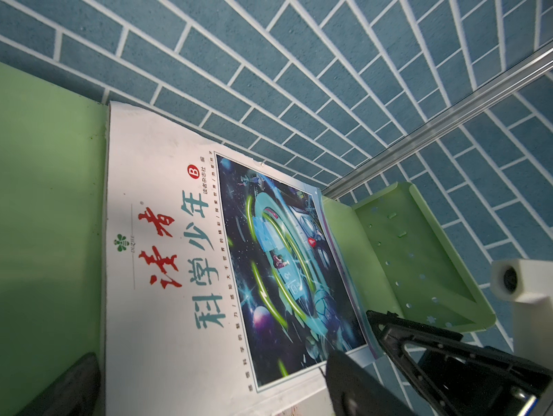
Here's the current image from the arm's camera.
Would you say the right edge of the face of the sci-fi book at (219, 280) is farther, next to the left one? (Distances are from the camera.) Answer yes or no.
yes

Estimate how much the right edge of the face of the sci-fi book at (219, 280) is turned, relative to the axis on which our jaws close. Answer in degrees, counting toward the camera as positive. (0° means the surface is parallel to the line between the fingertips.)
-35

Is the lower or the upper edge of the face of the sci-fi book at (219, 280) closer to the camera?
lower

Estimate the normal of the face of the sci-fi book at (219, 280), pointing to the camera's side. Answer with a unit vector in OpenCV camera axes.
(0.74, -0.47, -0.48)

